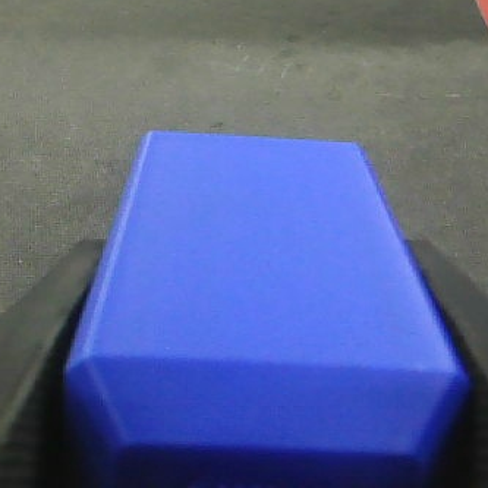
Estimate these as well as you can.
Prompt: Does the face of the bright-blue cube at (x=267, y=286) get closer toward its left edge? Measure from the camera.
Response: Yep.

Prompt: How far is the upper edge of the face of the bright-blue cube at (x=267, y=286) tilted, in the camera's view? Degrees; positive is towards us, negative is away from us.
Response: -52

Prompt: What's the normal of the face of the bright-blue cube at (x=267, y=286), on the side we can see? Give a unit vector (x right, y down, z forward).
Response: (0.08, -0.82, -0.57)

